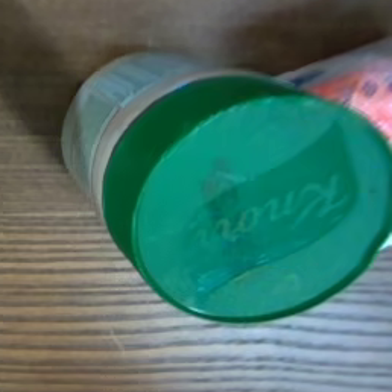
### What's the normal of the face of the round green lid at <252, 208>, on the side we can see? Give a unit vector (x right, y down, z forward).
x=0.40, y=0.37, z=-0.84

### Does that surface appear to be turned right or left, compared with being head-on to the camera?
Right.

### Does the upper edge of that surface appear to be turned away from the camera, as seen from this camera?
No.

